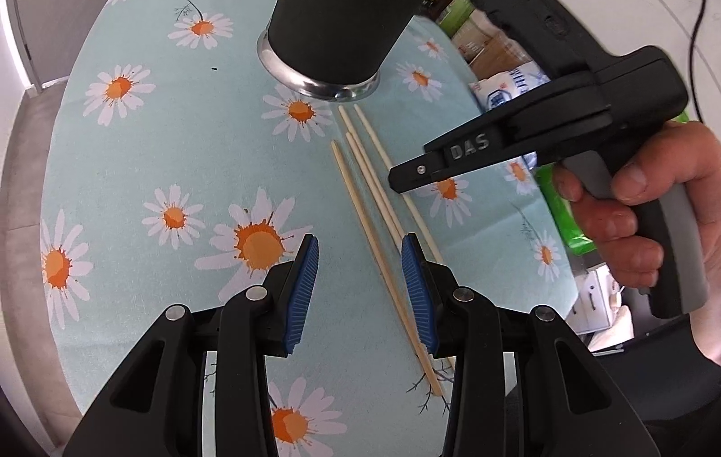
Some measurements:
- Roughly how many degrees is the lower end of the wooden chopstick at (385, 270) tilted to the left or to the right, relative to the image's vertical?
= 23 degrees to the right
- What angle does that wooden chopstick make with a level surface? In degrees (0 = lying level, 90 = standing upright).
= 0 degrees
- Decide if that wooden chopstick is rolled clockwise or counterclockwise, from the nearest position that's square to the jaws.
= counterclockwise
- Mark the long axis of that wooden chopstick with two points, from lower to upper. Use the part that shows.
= (439, 396) and (332, 140)
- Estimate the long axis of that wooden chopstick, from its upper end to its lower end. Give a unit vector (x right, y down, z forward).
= [0.37, 0.92, -0.15]
